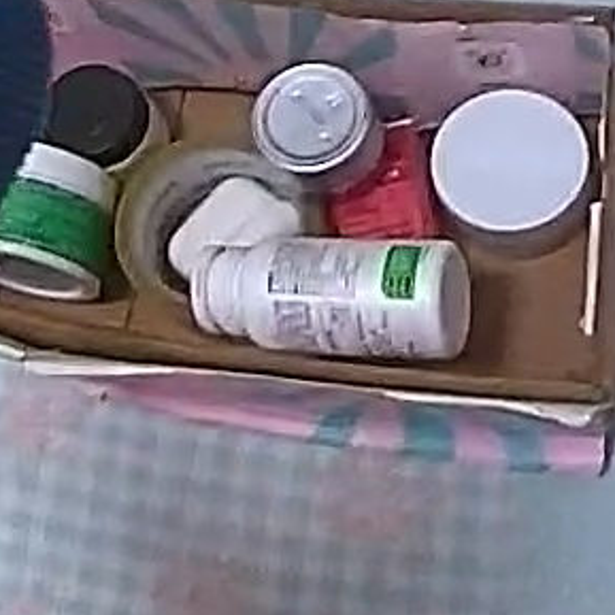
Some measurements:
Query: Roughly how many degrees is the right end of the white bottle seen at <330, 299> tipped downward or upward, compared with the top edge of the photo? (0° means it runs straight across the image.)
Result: down by 2°
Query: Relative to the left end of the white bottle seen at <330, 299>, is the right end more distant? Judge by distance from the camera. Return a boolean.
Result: false
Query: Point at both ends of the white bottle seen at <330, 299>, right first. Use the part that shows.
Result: <468, 302> and <192, 290>
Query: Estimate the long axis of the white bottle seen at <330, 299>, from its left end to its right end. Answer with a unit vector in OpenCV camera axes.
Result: (0.90, 0.02, -0.44)
